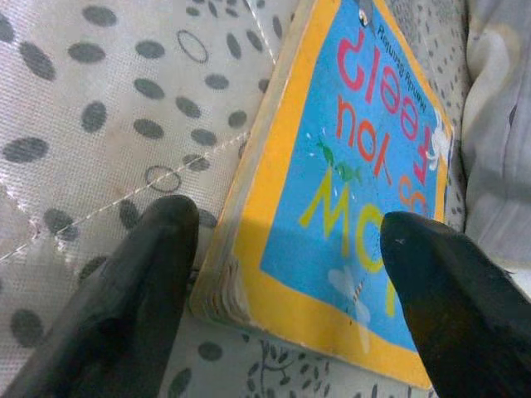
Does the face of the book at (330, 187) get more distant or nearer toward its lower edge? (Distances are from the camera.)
Nearer.
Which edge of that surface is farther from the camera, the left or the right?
Right.
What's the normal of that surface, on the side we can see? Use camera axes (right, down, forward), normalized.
[0.68, -0.12, -0.72]
